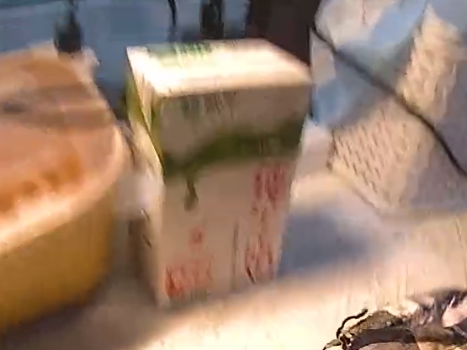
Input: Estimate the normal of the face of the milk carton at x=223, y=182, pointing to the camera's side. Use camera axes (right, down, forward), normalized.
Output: x=0.45, y=0.47, z=-0.76
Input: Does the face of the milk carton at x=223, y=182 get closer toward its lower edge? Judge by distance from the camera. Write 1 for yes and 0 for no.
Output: 0
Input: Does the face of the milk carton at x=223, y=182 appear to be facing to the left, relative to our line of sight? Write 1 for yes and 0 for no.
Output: 0
